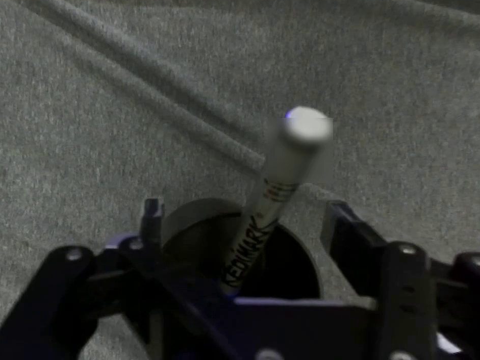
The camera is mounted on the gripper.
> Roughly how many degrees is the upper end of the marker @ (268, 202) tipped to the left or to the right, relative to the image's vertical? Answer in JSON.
{"direction": "right", "degrees": 27}
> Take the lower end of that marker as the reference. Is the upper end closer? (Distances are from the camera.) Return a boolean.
true
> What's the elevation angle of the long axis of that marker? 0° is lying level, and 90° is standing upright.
44 degrees
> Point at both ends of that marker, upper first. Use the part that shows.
(314, 109) and (223, 292)
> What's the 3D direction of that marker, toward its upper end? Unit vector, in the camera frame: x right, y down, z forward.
[0.26, -0.68, -0.68]
